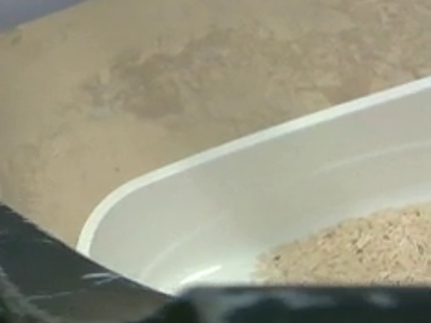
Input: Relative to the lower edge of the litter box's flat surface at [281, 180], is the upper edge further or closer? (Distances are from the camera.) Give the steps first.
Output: Normal (right, down, forward): [0.39, 0.59, -0.71]
Result: Closer.
